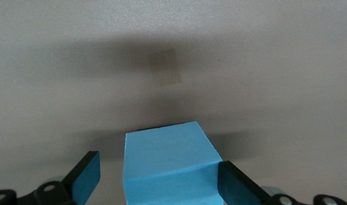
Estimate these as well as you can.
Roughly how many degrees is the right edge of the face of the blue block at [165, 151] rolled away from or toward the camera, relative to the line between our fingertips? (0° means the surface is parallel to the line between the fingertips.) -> 4 degrees toward
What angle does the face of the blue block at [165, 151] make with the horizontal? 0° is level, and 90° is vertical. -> 85 degrees
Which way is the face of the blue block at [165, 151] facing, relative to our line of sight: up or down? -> Up
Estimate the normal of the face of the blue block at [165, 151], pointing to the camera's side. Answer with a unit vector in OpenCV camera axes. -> x=-0.10, y=-0.91, z=-0.41
